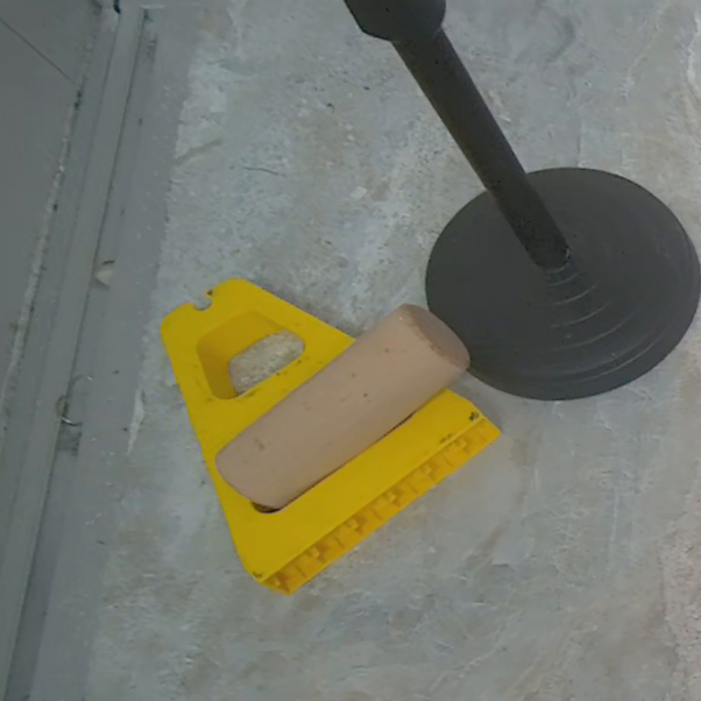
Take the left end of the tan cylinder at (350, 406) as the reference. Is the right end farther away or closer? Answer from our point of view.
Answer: closer
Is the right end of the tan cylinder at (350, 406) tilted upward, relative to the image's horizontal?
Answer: yep
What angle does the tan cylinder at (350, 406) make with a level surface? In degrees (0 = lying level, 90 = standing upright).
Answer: 13°
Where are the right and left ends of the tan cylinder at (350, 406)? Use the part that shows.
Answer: (451, 329) and (237, 492)
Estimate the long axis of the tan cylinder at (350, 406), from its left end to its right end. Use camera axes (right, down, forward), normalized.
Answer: [0.68, -0.64, -0.36]
